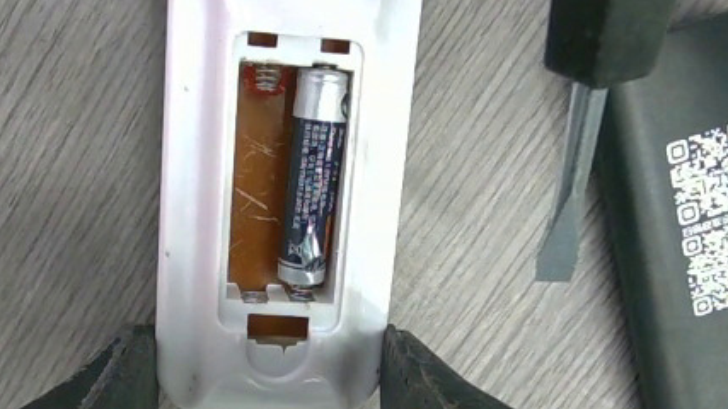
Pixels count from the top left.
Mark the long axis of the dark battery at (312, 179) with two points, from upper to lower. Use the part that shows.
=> (325, 68) and (298, 287)
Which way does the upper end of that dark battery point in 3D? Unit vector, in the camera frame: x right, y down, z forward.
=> x=0.14, y=-0.98, z=-0.12
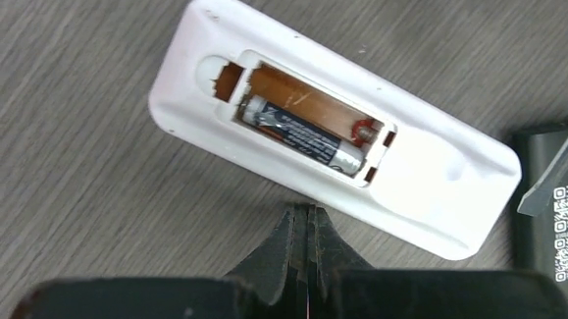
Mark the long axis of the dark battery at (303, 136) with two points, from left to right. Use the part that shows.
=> (244, 104) and (360, 168)
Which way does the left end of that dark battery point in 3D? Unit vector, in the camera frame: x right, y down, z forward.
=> x=-0.88, y=-0.47, z=-0.04
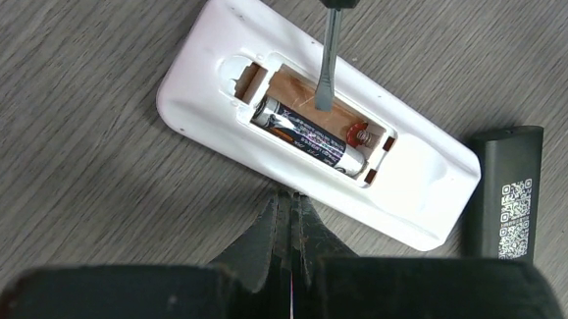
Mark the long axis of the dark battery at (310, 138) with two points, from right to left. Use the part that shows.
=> (362, 169) and (257, 106)
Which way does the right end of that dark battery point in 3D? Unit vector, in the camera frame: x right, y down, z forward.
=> x=0.83, y=0.46, z=0.33
